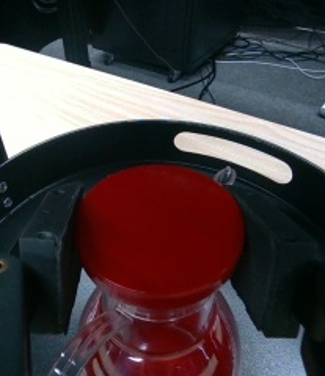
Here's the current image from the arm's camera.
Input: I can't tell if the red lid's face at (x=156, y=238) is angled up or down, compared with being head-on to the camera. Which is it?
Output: Up.
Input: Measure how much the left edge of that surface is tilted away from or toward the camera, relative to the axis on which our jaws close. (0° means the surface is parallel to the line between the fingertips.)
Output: Away from the camera by 3 degrees.
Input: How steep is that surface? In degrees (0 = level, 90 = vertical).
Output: 2 degrees.
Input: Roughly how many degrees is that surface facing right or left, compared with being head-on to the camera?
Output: Right by 3 degrees.
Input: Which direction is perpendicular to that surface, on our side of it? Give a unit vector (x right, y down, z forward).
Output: [0.05, -0.70, -0.71]
